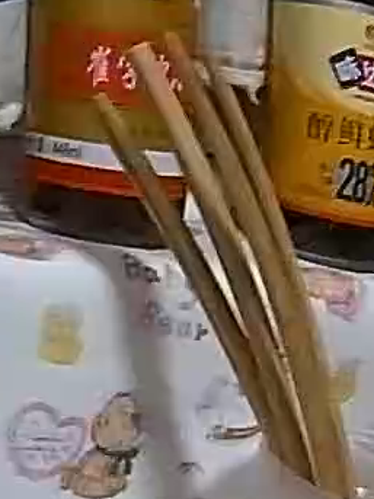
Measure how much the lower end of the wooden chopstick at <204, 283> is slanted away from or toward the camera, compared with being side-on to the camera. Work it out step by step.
Ends: lower <295, 480>; upper <93, 96>
Axis, upper to lower (right, down, forward): [0.50, 0.86, 0.08]
Result: 7° away
